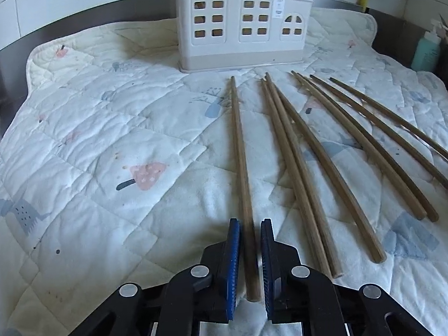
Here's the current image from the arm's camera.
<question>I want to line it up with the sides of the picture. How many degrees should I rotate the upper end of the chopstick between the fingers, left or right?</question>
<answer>Turn it 6° right</answer>
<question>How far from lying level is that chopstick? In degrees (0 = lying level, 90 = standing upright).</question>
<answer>1°</answer>
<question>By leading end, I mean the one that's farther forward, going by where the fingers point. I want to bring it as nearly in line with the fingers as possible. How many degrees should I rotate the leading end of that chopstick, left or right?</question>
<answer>Turn it 6° right</answer>
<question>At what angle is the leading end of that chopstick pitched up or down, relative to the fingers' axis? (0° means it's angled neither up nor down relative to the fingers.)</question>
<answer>29° up</answer>
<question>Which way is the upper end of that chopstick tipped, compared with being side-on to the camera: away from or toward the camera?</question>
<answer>Away</answer>
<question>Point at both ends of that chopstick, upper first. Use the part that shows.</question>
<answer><233, 76> and <256, 301></answer>
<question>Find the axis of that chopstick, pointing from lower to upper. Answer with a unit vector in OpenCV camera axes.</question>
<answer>x=-0.02, y=-0.70, z=0.71</answer>
